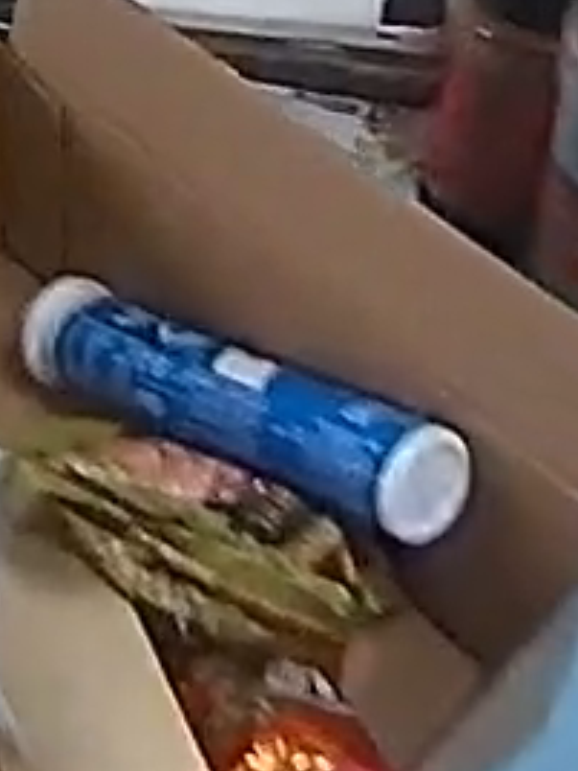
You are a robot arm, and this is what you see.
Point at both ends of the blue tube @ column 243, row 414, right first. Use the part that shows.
column 468, row 504 and column 22, row 317
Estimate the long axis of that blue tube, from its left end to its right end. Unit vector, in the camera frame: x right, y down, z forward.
x=0.69, y=0.28, z=-0.67
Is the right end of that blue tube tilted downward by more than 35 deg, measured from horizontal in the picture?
Nope.
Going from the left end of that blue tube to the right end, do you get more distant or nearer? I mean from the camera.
Nearer.
